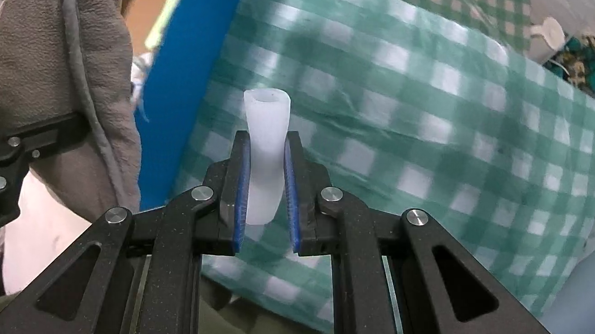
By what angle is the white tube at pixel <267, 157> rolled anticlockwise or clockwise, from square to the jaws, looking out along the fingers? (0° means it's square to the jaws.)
2° clockwise.
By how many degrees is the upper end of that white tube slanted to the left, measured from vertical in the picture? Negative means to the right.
-3
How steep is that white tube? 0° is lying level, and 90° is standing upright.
29°.
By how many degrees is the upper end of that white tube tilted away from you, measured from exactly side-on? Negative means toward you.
-35
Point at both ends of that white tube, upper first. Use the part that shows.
<270, 88> and <264, 225>
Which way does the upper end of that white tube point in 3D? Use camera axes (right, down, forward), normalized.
[0.08, -0.82, -0.57]
